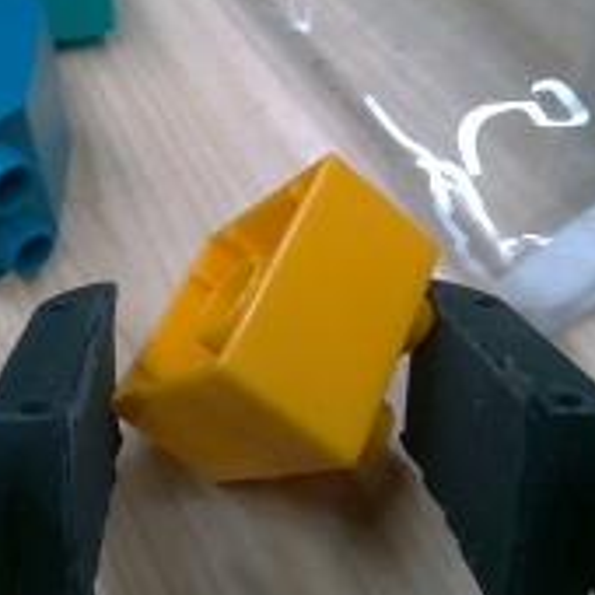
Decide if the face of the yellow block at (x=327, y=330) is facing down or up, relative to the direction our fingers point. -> up
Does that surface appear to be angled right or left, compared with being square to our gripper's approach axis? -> right
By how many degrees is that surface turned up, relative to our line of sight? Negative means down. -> 14
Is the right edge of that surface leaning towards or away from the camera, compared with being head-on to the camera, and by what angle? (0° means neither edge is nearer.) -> 34° away
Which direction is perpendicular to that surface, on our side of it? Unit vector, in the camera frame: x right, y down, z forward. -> x=0.52, y=-0.24, z=-0.82
